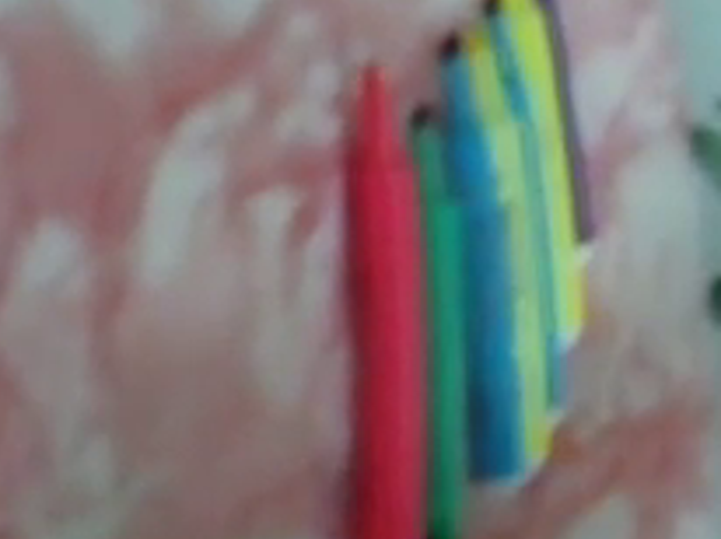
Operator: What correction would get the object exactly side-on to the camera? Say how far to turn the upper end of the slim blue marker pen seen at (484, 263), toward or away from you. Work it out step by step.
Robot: Ends: upper (449, 44); lower (500, 485)
Axis, lower to upper (right, down, forward): x=-0.13, y=-0.99, z=-0.11
Result: turn it away from me by 7°
